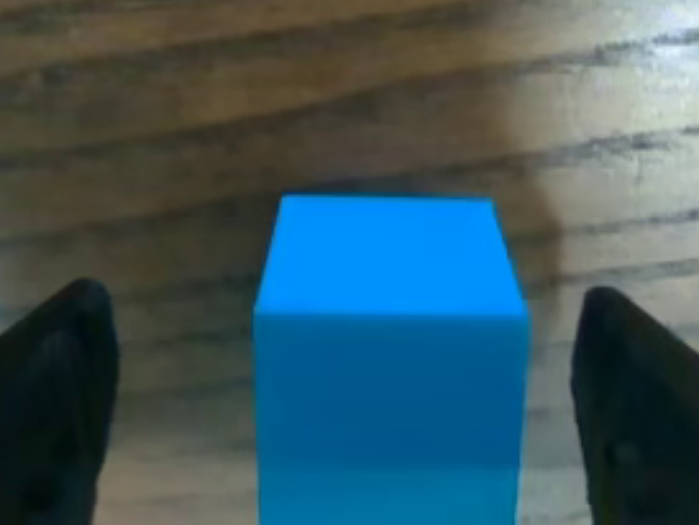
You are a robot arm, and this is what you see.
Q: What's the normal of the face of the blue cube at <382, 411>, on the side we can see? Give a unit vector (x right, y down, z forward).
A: (0.01, 0.39, -0.92)
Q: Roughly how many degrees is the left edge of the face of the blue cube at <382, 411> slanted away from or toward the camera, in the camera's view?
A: toward the camera by 3°
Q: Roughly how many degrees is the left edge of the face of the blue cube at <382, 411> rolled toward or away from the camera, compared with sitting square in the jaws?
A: 0°
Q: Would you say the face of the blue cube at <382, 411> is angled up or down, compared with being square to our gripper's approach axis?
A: up
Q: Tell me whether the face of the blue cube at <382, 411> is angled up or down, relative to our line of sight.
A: down
